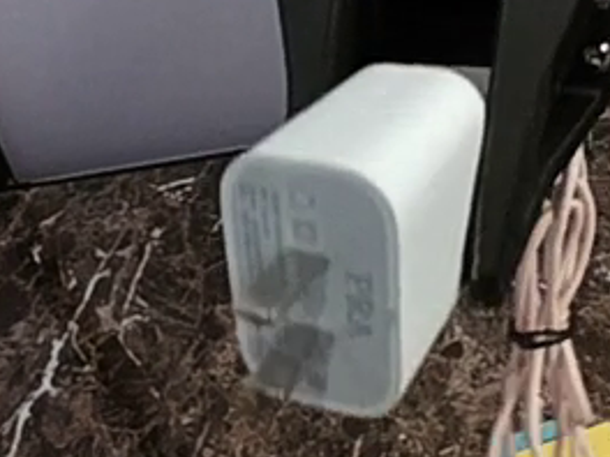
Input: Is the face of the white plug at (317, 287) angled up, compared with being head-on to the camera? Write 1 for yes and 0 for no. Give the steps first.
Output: Normal (right, down, forward): (-0.41, 0.39, -0.82)
Result: 0
